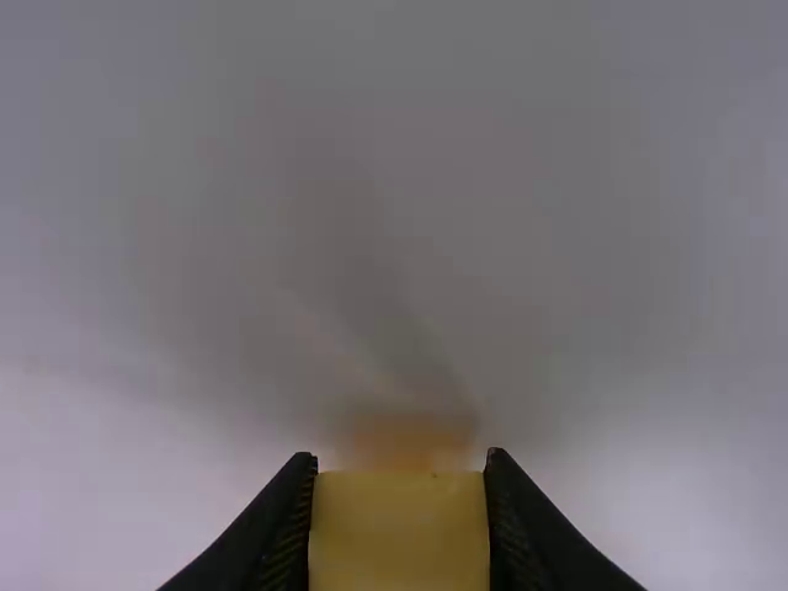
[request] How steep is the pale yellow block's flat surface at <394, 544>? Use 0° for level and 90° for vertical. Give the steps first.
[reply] Normal (right, down, forward): [0.00, -0.45, -0.89]
Up: [-0.08, 0.63, -0.77]
Result: 66°
